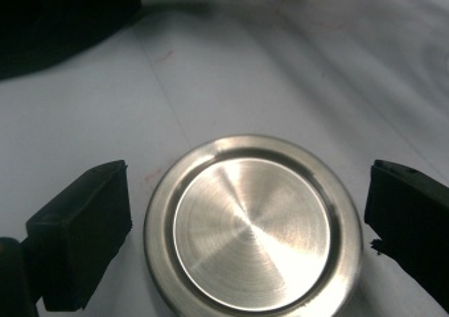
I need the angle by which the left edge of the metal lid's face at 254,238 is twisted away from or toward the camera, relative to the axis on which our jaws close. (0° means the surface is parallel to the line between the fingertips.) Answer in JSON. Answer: {"direction": "away", "degrees": 3}
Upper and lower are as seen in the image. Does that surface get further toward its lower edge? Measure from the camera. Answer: no
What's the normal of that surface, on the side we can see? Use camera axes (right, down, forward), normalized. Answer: [-0.04, -0.48, -0.87]
